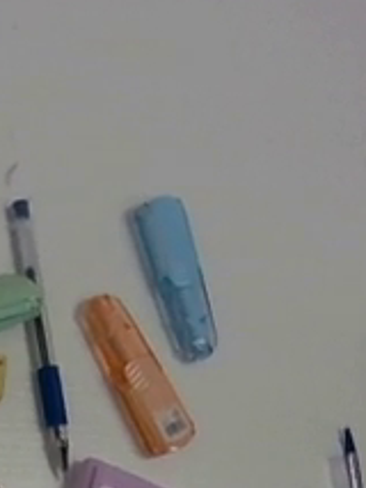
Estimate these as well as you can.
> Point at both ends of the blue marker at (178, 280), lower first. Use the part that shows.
(201, 359) and (154, 199)
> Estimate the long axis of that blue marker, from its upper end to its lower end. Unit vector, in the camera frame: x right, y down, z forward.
(0.30, 0.93, -0.19)
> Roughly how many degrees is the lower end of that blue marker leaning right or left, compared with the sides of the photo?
16° right
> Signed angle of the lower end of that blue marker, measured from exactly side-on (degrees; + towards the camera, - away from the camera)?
9
